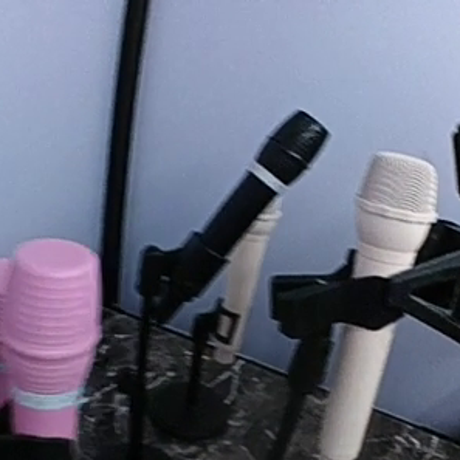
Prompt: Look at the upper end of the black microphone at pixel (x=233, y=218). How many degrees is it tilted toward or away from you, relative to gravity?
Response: away from me by 10°

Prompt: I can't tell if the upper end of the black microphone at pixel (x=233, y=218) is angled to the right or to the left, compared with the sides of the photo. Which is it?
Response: to the right

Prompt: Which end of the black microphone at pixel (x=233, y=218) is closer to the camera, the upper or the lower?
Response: the upper end

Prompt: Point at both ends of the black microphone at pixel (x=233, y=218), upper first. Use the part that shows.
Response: (x=315, y=119) and (x=154, y=319)

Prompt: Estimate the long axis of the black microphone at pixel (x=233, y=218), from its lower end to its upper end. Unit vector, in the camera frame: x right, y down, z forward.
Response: (0.61, -0.77, -0.16)

